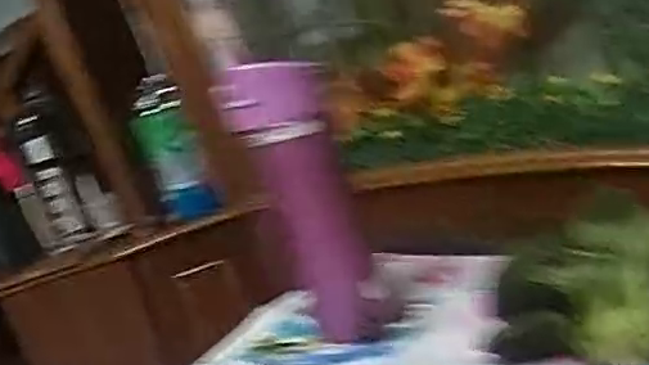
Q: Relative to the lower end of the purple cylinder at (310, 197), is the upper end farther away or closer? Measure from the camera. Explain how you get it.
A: Ends: upper (259, 59); lower (356, 340)
Axis, lower to upper (right, down, forward): (-0.29, -0.95, -0.15)
Result: Closer.
